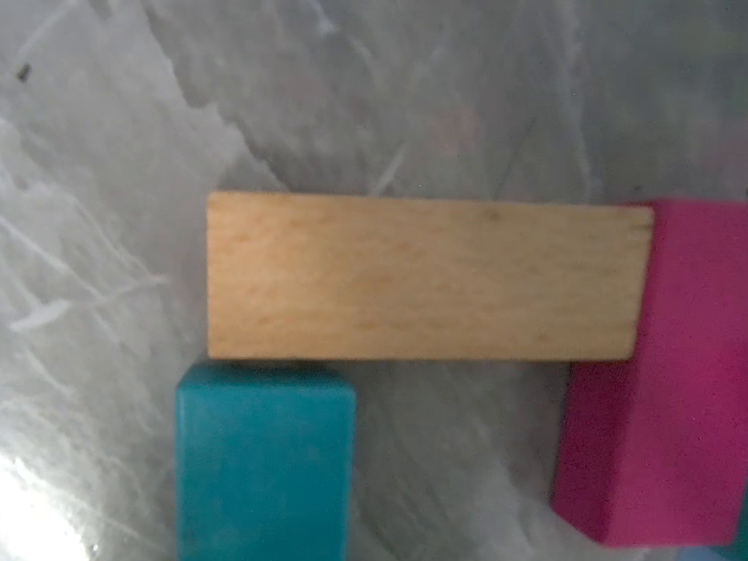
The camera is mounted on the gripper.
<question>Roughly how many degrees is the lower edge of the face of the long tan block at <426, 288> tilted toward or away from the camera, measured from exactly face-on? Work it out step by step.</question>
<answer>Normal (right, down, forward): (0.30, 0.02, -0.95)
Result: Away from the camera by 2 degrees</answer>
